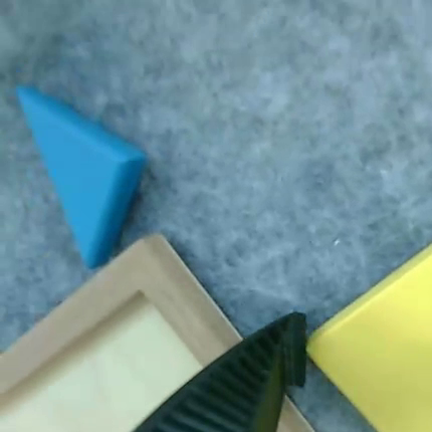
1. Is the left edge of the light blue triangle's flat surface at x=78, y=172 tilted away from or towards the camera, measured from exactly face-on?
away
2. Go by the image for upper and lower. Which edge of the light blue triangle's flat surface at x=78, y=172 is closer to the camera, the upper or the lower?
upper
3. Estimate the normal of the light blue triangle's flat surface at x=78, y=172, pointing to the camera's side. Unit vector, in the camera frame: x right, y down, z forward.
[-0.49, 0.20, -0.85]
